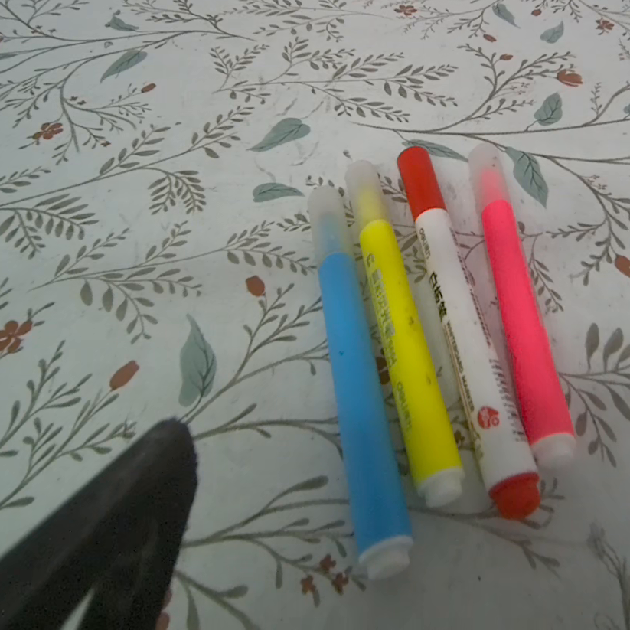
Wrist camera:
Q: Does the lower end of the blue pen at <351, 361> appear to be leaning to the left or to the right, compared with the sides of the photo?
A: Right
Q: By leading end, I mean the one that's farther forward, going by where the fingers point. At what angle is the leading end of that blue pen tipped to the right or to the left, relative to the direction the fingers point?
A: 17 degrees left
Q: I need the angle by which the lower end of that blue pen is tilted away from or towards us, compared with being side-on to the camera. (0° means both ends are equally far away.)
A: 33 degrees towards
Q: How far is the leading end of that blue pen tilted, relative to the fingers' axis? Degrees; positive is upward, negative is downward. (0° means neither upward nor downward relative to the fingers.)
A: 15
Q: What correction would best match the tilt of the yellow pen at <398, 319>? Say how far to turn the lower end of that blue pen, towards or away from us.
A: Turn it 2 degrees away from us
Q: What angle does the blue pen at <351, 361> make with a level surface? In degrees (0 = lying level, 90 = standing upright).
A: 2 degrees
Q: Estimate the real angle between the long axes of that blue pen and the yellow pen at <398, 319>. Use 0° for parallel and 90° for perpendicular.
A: 2 degrees
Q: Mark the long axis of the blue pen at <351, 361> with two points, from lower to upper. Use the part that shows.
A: <390, 576> and <320, 186>
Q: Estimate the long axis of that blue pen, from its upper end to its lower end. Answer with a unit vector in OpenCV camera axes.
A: x=0.14, y=0.81, z=-0.57
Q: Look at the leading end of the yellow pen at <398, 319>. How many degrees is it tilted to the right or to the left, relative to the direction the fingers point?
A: 18 degrees left
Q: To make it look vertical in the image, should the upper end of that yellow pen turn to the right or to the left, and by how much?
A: Turn it 15 degrees right
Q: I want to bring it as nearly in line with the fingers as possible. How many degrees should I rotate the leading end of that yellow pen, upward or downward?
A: Turn it 17 degrees down
